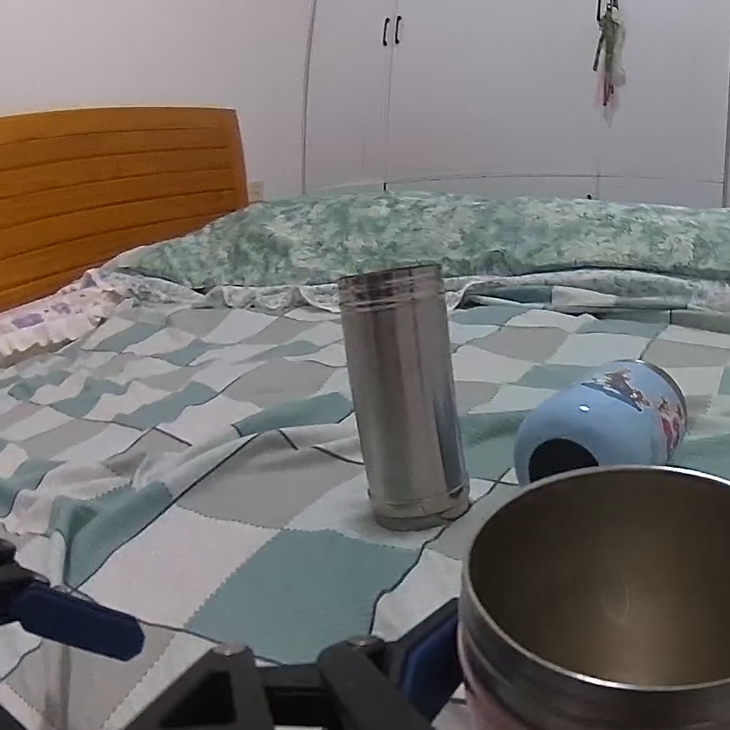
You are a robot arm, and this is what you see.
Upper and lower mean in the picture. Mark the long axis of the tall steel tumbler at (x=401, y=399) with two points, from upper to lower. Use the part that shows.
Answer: (x=383, y=270) and (x=425, y=527)
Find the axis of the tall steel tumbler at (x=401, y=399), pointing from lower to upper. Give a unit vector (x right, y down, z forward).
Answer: x=-0.17, y=-0.98, z=-0.14
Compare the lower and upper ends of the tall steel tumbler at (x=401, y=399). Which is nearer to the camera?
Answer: upper
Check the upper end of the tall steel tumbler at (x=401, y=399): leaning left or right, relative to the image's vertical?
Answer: left
